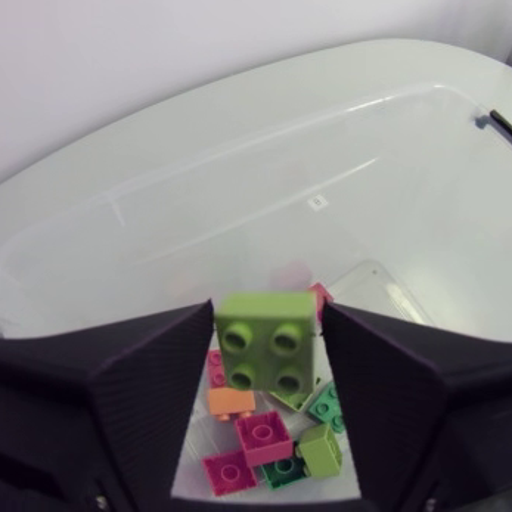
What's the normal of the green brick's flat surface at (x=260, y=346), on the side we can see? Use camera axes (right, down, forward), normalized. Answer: x=-0.11, y=0.31, z=-0.94
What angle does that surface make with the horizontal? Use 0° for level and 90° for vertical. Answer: 47°.
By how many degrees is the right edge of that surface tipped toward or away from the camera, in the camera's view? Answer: 7° toward the camera.
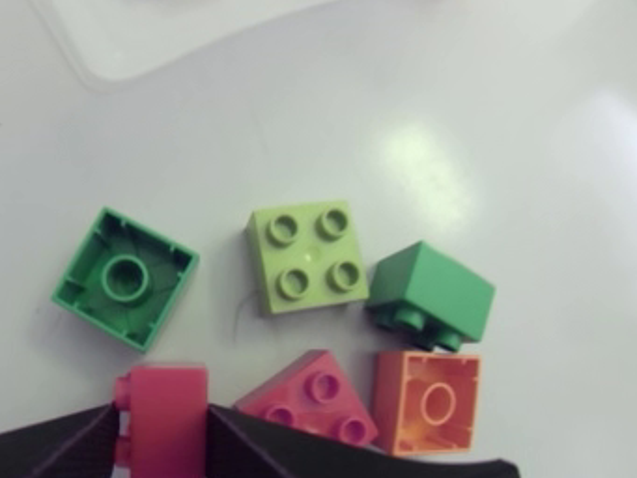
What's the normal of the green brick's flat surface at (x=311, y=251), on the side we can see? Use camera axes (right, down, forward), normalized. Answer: x=0.25, y=-0.26, z=-0.93
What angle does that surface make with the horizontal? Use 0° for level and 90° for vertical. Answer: 2°.
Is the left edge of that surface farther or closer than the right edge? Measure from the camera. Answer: Closer.
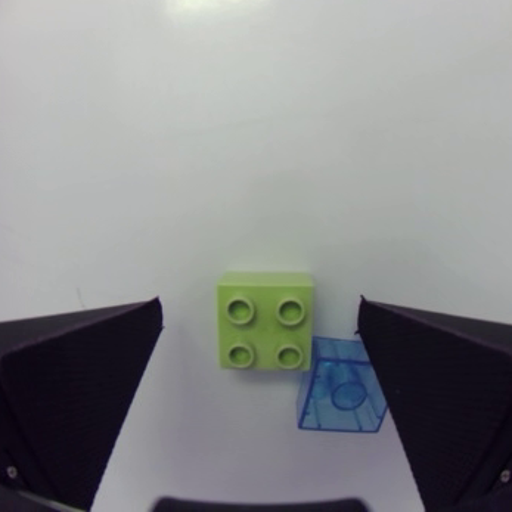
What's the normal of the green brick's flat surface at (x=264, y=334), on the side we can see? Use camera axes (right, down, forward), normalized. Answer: x=-0.10, y=0.19, z=-0.98
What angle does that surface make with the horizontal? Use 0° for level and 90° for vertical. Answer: 3°.
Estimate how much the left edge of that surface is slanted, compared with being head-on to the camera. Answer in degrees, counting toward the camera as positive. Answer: -5
